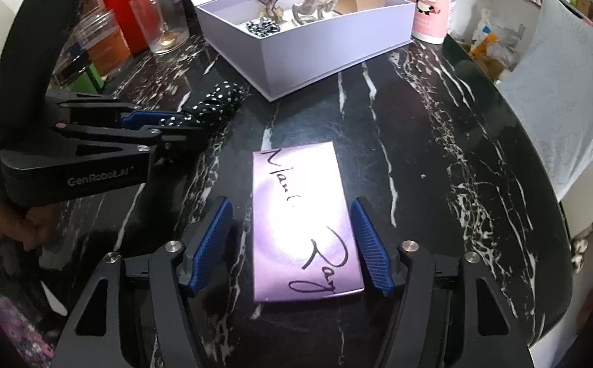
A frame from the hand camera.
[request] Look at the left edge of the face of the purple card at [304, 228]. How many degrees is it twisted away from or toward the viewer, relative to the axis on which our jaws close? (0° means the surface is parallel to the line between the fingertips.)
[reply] 4° away
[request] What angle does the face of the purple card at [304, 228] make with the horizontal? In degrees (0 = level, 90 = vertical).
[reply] 1°
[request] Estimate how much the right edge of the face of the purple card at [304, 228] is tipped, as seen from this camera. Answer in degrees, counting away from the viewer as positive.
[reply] -2
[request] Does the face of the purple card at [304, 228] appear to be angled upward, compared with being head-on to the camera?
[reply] yes
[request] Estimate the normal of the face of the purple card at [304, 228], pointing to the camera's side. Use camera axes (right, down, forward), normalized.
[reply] x=-0.06, y=-0.49, z=-0.87
